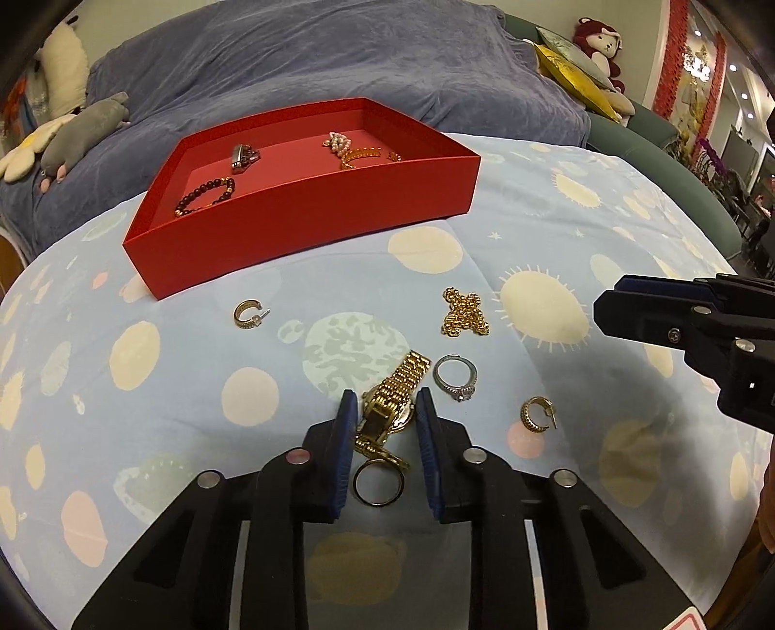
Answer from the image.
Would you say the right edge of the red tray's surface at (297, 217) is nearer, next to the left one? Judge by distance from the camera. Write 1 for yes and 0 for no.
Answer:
0
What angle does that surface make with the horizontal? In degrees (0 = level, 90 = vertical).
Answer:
90 deg
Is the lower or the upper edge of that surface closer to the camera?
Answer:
upper
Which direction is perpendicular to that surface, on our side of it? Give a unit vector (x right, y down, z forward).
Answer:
(0.40, 0.73, -0.54)
